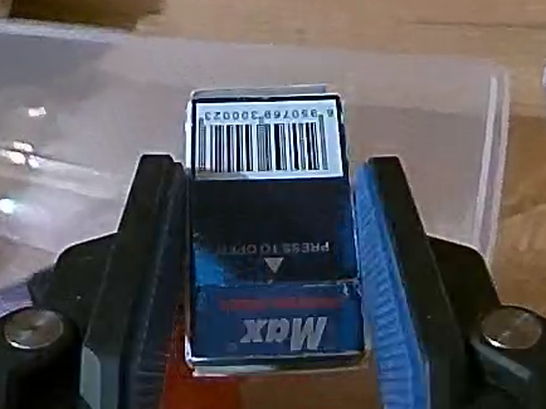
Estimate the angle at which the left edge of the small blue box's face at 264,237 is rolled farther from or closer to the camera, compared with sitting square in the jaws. 1° closer to the camera
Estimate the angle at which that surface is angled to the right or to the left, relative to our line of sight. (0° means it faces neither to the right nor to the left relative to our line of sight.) 1° to the right
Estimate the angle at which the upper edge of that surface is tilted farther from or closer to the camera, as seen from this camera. 25° farther from the camera
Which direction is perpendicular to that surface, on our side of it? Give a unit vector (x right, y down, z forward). x=0.03, y=-0.46, z=-0.88
